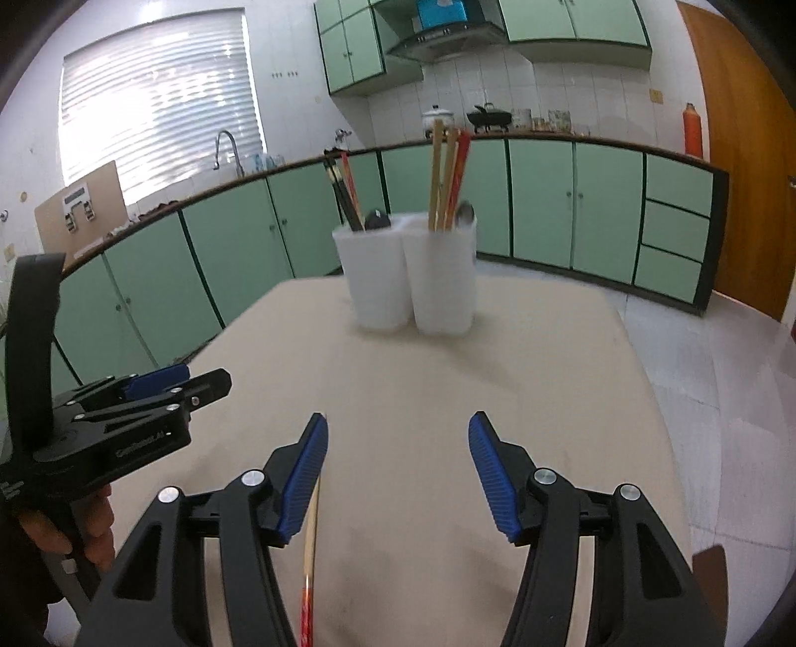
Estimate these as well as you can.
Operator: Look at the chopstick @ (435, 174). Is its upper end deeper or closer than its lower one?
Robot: Closer
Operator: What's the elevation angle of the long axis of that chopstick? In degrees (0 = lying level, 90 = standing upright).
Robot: 68 degrees
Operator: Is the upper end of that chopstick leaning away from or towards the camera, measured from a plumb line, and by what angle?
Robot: Towards by 21 degrees
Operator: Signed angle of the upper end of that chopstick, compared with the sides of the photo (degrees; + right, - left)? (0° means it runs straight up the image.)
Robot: 3
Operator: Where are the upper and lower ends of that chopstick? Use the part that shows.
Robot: (438, 119) and (431, 230)
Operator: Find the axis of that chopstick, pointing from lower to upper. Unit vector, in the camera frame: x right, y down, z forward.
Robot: x=-0.01, y=-0.60, z=-0.80
